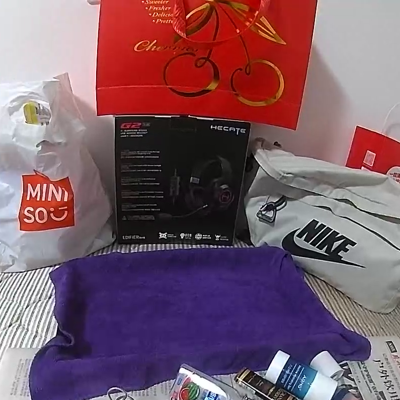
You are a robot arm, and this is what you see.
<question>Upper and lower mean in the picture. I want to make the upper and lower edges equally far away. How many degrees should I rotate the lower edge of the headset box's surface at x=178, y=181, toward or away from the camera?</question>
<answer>turn it toward the camera by 17 degrees</answer>
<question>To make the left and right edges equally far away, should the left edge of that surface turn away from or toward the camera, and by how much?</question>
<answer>turn it away from the camera by 3 degrees</answer>
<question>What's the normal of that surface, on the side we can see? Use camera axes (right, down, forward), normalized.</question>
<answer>x=0.11, y=0.35, z=-0.93</answer>
